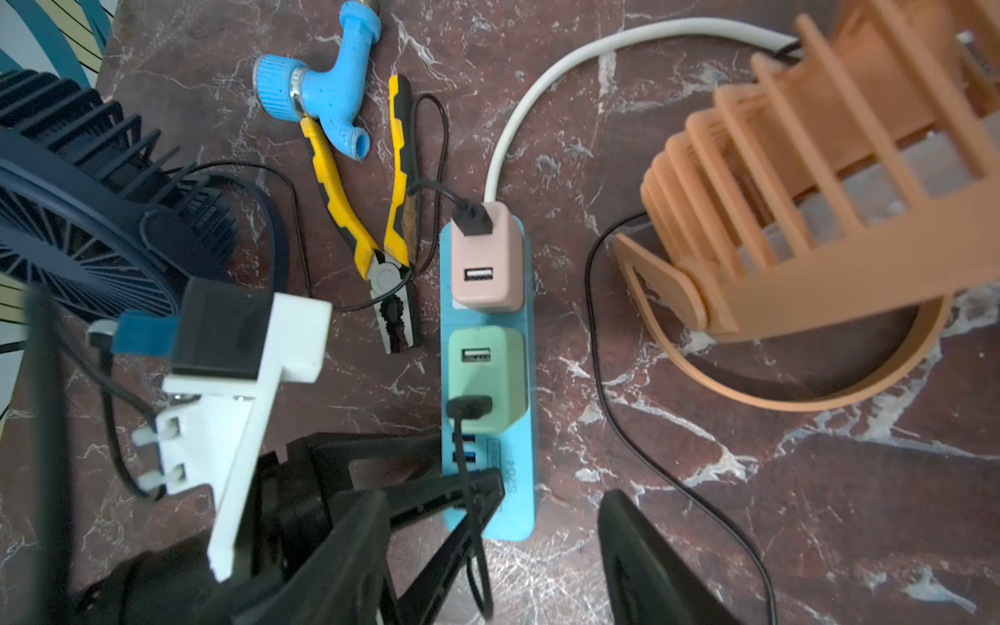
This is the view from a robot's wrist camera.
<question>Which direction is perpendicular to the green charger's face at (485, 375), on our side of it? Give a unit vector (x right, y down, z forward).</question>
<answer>[-0.19, -0.05, -0.98]</answer>
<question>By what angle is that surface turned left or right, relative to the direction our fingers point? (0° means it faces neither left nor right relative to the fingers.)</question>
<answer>14 degrees left</answer>
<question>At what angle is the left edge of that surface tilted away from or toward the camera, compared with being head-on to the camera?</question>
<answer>14 degrees away</answer>
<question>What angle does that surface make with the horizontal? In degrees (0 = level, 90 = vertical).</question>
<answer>3 degrees</answer>
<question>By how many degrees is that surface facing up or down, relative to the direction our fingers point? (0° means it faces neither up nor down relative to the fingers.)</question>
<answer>30 degrees up</answer>
